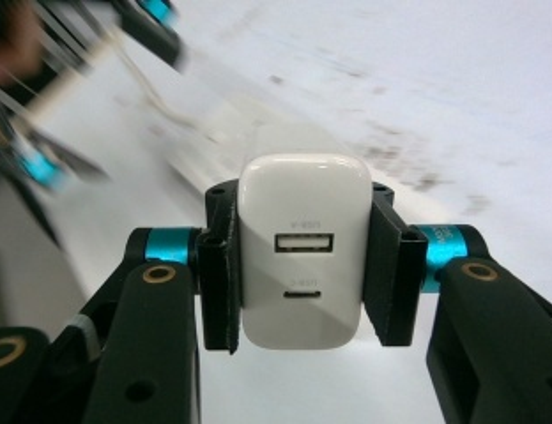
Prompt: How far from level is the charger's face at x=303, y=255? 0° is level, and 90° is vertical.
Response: 52 deg

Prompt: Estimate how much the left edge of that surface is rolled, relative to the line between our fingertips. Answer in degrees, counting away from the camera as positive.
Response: 1

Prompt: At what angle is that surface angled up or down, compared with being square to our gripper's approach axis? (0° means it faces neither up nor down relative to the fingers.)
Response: Up by 1 deg

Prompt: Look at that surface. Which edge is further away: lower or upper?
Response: The lower edge

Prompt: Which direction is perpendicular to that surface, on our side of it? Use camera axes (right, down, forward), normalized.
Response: [0.04, 0.29, -0.96]

